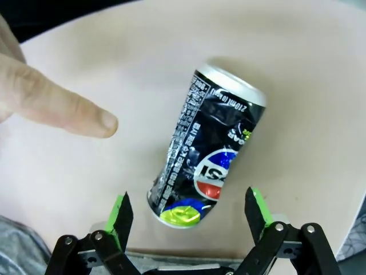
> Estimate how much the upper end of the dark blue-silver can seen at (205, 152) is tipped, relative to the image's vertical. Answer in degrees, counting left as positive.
-26
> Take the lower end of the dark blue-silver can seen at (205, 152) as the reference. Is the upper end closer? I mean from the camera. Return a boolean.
True
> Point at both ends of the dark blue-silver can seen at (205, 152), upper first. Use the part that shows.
(240, 77) and (168, 226)
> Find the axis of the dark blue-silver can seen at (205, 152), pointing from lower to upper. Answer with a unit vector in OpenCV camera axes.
[0.36, -0.86, -0.35]
